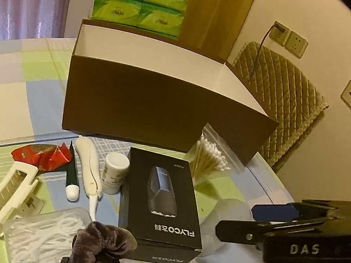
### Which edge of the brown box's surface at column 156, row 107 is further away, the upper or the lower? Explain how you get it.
Normal (right, down, forward): x=0.21, y=0.63, z=-0.75
Result: the lower edge

